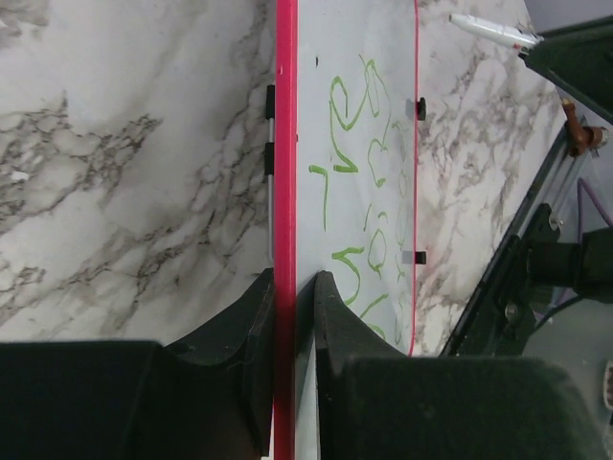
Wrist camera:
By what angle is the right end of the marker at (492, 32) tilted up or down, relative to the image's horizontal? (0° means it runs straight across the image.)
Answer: Down by 19 deg.
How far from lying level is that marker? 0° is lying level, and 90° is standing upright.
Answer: 34 deg.
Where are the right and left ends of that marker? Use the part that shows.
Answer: (538, 47) and (449, 16)
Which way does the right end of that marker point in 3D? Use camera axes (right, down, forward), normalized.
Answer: x=0.94, y=0.34, z=-0.04
